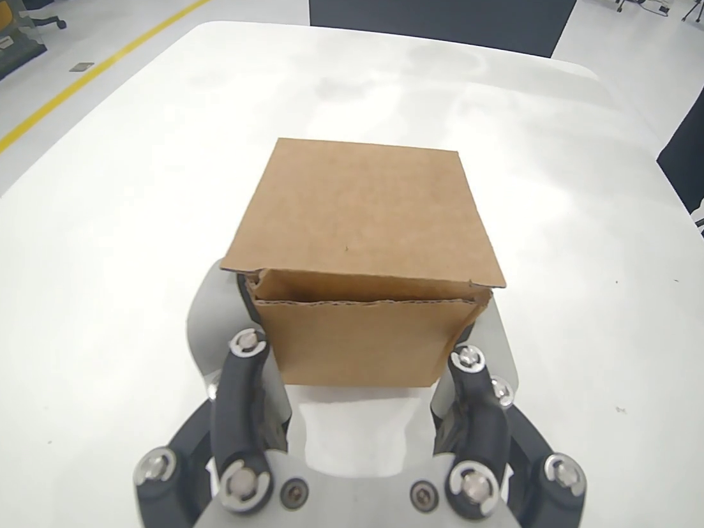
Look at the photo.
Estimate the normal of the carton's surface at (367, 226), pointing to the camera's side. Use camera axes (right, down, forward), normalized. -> (0.05, -0.68, -0.73)
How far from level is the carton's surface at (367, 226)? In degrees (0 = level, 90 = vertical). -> 7°
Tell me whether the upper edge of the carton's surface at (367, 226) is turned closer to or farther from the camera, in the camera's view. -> farther
